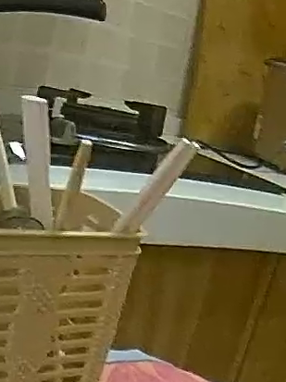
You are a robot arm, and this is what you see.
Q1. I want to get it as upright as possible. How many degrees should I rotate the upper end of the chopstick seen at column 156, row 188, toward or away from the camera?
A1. turn it away from the camera by 10°

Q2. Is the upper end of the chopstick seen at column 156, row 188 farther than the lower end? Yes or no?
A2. no

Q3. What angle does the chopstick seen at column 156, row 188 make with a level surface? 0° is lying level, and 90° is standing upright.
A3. 68°

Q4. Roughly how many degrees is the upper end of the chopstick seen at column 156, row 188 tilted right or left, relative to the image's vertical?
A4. right by 36°

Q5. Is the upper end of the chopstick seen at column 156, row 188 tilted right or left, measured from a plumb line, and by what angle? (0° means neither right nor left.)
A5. right by 20°

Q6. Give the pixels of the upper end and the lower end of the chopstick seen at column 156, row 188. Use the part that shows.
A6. column 191, row 140 and column 120, row 237

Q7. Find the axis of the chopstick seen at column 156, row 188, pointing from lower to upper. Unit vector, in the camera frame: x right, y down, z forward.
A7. (0.53, -0.77, -0.36)

